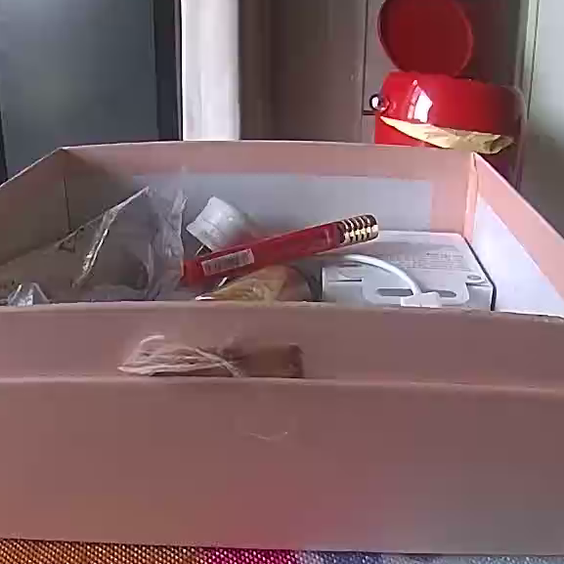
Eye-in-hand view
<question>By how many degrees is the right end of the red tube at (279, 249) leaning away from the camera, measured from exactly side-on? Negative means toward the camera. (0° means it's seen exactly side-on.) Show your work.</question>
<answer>Ends: right (377, 226); left (181, 275)
Axis, left to right (right, down, forward): x=0.90, y=-0.25, z=0.37
Result: 22</answer>
